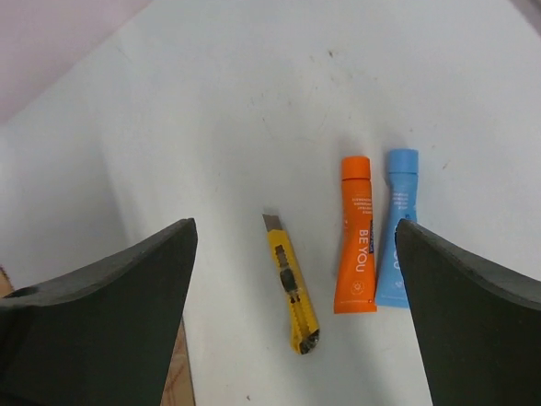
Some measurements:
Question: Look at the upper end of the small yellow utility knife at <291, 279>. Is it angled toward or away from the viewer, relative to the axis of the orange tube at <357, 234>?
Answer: away from the viewer

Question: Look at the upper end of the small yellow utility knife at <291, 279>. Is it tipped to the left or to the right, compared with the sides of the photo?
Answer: to the left

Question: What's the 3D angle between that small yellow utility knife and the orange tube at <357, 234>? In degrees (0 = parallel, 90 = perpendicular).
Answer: 25 deg

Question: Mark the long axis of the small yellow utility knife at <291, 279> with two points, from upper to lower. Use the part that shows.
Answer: <270, 213> and <313, 351>

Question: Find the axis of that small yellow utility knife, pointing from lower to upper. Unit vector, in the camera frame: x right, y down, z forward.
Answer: (-0.28, -0.90, 0.33)

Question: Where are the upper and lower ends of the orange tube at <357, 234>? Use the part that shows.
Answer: <358, 156> and <355, 314>

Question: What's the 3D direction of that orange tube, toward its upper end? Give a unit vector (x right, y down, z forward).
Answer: (0.04, -1.00, 0.08)

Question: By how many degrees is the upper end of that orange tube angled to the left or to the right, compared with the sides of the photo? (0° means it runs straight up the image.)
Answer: to the right by 1 deg

